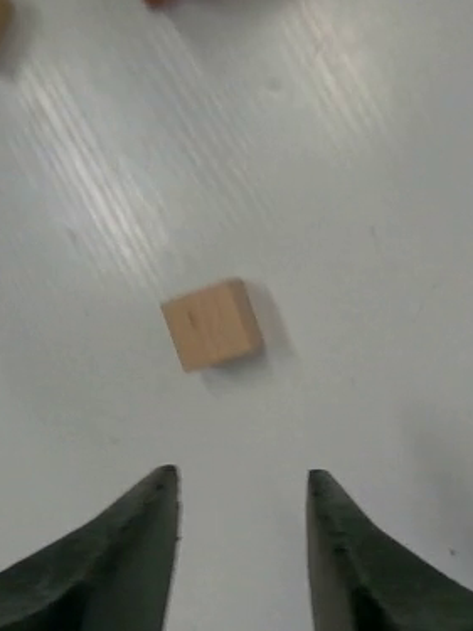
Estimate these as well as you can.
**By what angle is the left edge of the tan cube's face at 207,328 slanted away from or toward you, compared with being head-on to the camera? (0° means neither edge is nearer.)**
13° away from me

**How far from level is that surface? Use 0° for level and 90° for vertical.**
1°

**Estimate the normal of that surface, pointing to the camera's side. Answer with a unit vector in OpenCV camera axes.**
[-0.18, 0.07, -0.98]

